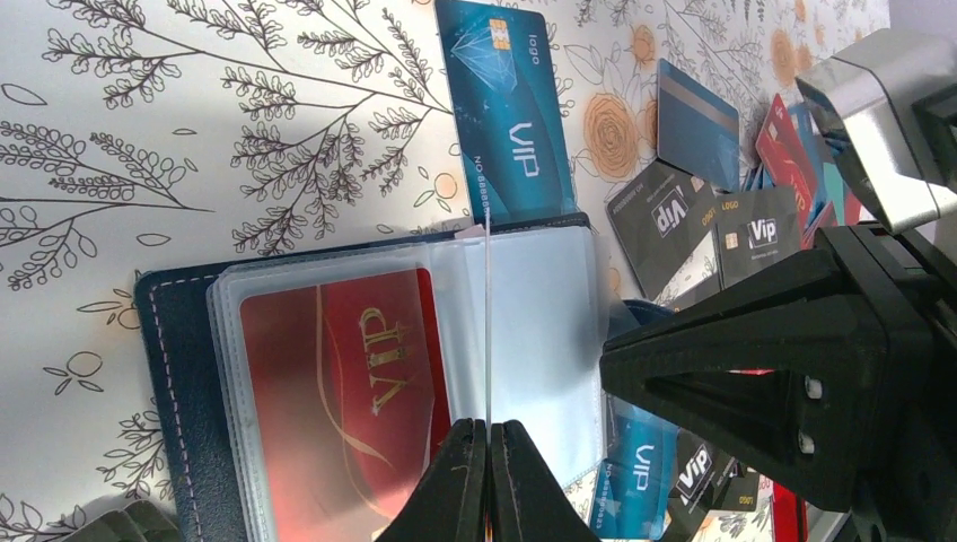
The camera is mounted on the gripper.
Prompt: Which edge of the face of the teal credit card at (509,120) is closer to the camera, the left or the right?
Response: Left

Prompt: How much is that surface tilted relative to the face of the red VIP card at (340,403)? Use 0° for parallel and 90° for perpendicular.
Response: 1°

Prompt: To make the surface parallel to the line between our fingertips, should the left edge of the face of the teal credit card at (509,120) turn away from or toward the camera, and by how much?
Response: Turn it 38° away from the camera

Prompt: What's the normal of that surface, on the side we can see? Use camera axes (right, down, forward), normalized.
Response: (0.60, -0.03, -0.80)

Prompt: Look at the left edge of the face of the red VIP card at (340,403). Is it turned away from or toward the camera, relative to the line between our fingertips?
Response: Toward

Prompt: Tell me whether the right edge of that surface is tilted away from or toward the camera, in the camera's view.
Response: Away

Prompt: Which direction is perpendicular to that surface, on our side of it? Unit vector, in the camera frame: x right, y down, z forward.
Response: (0.60, -0.01, -0.80)

